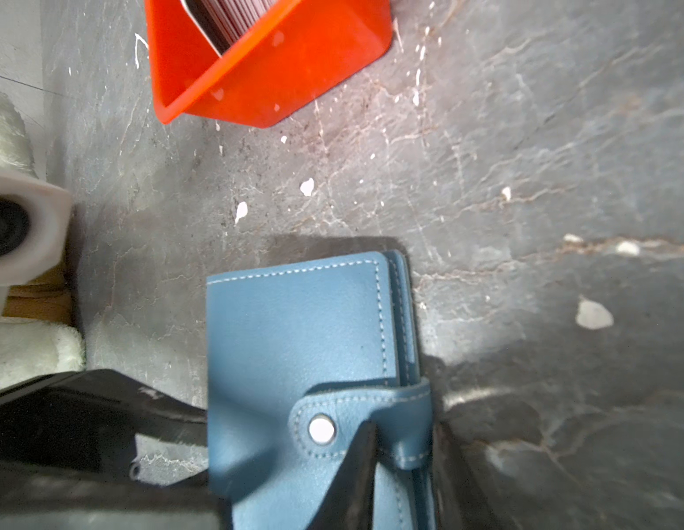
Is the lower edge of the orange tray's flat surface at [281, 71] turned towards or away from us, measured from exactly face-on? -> away
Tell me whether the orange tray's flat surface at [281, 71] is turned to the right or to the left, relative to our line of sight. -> right
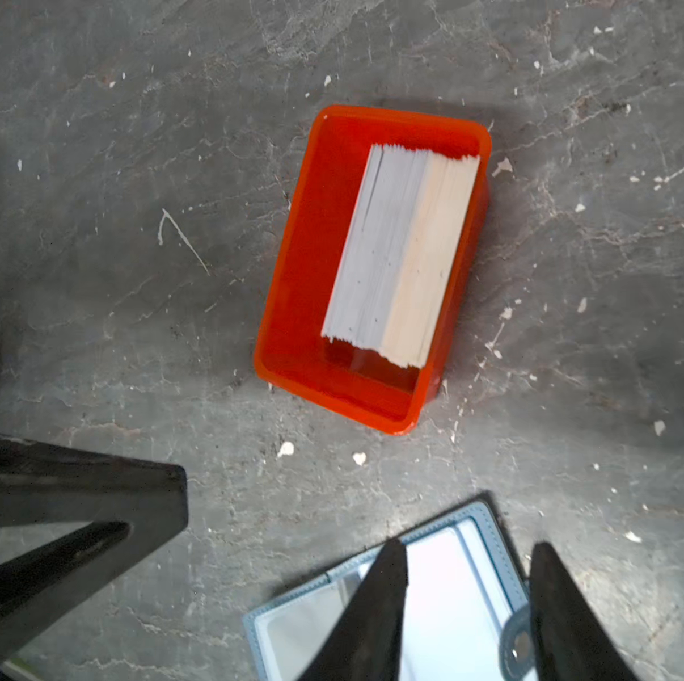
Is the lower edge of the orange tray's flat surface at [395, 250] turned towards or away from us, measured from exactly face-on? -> towards
